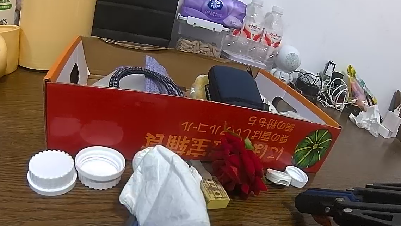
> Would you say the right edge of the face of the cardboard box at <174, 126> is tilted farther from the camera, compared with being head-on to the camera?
yes
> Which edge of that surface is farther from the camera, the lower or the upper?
the lower edge
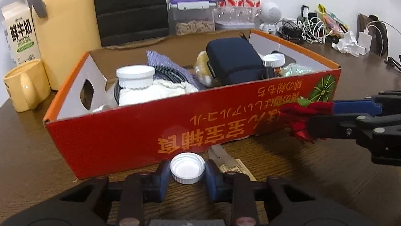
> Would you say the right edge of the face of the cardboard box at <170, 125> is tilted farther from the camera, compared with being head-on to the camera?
yes
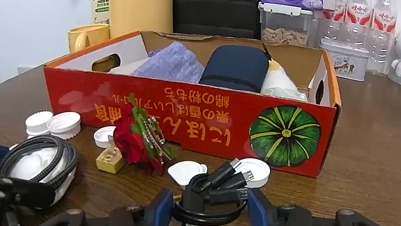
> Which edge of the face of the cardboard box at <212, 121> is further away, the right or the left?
the left edge
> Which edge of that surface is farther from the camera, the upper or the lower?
the lower edge
